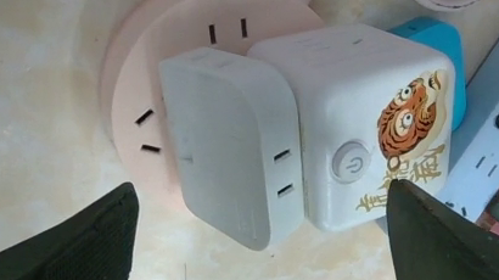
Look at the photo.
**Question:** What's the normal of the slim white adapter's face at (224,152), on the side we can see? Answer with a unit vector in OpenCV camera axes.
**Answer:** [-0.74, 0.34, -0.57]

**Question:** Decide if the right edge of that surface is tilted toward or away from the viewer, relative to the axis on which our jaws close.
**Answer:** Toward the viewer.

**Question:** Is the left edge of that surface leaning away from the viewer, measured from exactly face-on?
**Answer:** Yes.

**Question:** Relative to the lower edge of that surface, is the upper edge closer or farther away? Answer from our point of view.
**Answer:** Closer.

